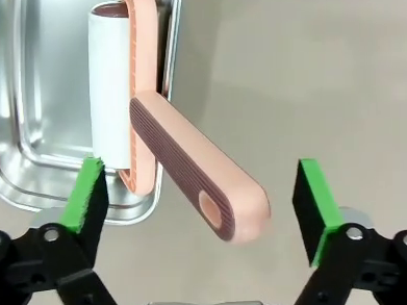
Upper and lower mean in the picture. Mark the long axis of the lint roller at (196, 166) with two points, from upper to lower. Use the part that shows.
(133, 97) and (261, 233)
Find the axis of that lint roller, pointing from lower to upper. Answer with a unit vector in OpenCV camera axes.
x=-0.48, y=-0.47, z=0.74
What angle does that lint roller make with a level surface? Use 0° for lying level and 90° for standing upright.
63°
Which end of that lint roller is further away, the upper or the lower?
upper
